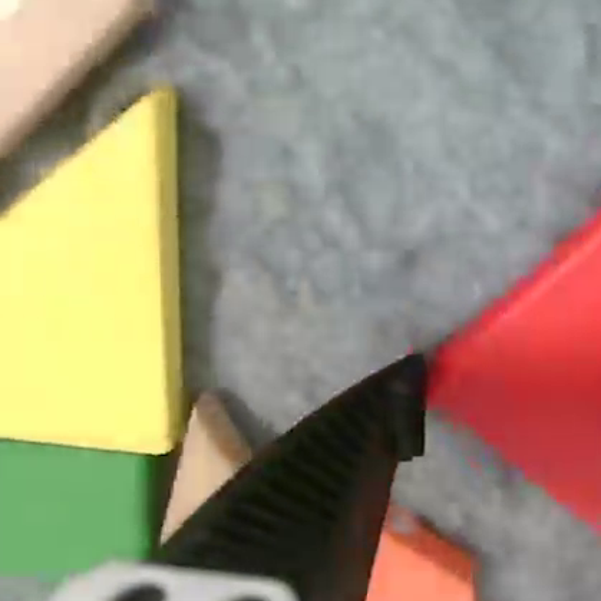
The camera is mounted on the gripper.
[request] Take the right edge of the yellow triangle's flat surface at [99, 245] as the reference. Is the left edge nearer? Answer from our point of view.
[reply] no
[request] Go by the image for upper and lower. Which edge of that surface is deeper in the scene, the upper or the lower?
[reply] lower
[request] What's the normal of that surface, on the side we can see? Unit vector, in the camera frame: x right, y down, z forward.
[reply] (-0.22, 0.53, -0.82)
